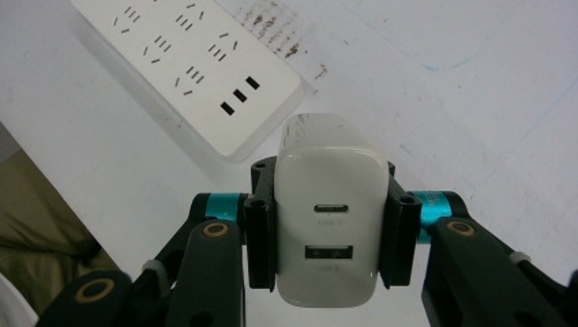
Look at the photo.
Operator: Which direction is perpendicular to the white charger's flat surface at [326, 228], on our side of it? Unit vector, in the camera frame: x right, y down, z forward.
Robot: x=-0.02, y=0.30, z=-0.95
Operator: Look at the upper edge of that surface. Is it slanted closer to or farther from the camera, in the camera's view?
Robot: closer to the camera
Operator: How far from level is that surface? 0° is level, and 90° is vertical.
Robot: 27 deg
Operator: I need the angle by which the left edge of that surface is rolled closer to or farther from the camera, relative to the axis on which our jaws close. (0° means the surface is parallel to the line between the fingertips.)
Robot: farther from the camera by 1 deg
